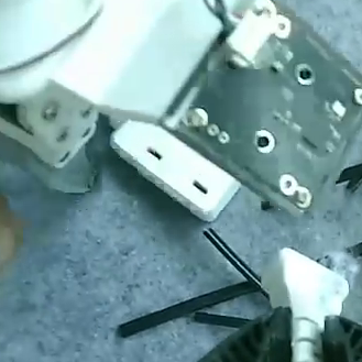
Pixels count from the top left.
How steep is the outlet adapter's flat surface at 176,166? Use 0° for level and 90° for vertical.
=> 7 degrees.
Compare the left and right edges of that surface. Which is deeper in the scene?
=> Left.
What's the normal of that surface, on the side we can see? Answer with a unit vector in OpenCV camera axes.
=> [-0.20, -0.18, -0.96]
